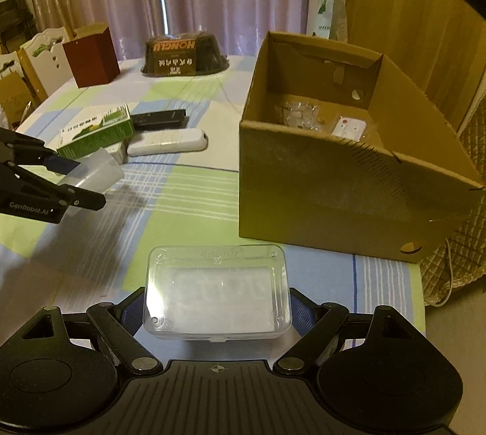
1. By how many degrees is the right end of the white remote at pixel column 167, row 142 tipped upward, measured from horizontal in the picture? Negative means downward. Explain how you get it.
Ends: right column 207, row 137; left column 126, row 147
Result: 7
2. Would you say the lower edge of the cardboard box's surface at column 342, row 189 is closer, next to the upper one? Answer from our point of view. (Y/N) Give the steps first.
Normal (right, down, forward): [-0.17, 0.79, -0.59]
Result: N
